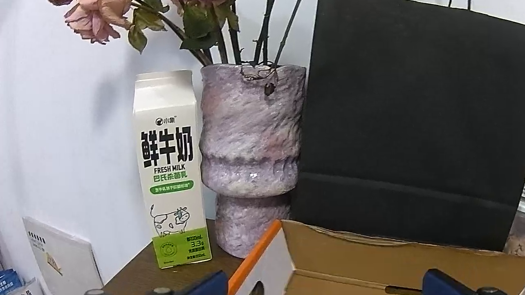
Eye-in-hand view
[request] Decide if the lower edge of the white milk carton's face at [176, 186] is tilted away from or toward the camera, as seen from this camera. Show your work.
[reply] Normal (right, down, forward): (0.31, 0.22, -0.93)
Result: away
